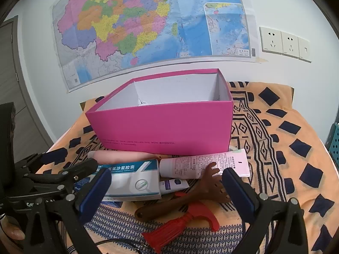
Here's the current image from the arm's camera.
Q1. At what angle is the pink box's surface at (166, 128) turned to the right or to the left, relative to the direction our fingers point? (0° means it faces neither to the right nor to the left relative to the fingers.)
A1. 17 deg left.

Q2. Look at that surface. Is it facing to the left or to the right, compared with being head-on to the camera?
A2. Left.

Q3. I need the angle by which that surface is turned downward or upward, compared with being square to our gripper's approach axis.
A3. 26 deg down.

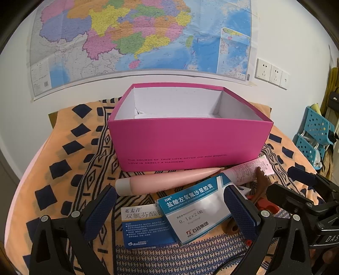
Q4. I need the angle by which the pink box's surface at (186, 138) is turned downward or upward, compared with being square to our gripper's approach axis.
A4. 26 deg down.

